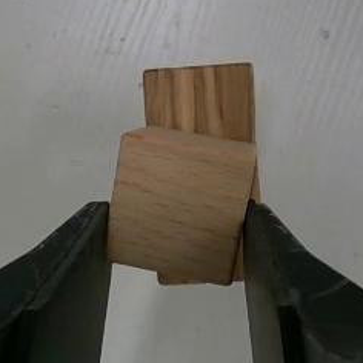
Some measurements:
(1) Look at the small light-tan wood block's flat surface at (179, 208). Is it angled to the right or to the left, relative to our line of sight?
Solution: left
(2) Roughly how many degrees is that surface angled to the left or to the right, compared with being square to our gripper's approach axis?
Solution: 11 degrees left
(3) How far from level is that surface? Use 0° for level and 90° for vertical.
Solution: 7 degrees
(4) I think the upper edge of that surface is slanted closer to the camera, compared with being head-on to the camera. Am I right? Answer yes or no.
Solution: yes
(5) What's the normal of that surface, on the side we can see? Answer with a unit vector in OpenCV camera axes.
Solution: (-0.17, 0.19, -0.97)
